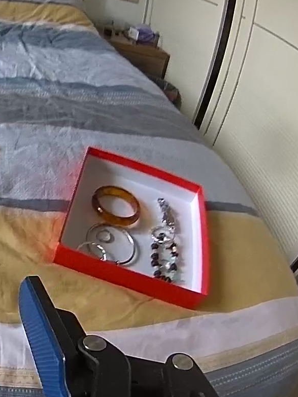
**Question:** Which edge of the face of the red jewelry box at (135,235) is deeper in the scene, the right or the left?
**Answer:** right

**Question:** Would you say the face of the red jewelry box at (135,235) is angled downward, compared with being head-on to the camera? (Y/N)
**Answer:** N

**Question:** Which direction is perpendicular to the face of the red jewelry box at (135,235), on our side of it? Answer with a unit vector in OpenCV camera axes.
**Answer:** [0.39, -0.69, -0.61]

